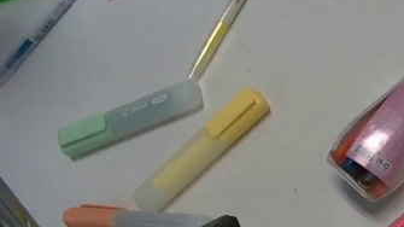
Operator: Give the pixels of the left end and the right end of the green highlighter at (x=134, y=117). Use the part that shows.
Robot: (x=59, y=147) and (x=201, y=91)
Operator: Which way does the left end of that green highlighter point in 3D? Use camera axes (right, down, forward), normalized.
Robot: (-0.86, 0.37, 0.36)
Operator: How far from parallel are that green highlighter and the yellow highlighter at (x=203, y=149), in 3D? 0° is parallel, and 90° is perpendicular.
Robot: 23 deg
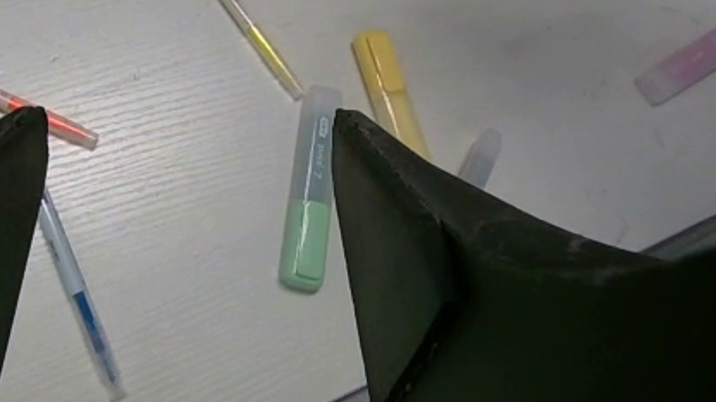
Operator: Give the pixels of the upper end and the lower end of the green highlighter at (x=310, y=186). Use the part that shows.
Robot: (x=319, y=86) and (x=300, y=290)
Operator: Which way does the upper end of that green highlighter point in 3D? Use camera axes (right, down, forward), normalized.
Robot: (0.08, -0.96, 0.28)
